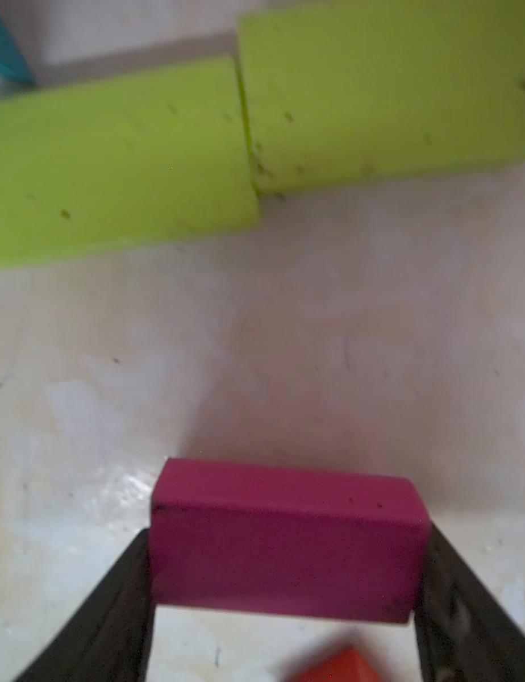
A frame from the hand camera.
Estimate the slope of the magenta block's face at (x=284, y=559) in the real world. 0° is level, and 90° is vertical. 1°
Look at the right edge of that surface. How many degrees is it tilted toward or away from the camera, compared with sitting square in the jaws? Away from the camera by 1°
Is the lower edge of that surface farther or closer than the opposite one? Farther
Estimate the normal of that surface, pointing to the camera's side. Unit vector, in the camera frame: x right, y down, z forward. [-0.02, 0.24, -0.97]
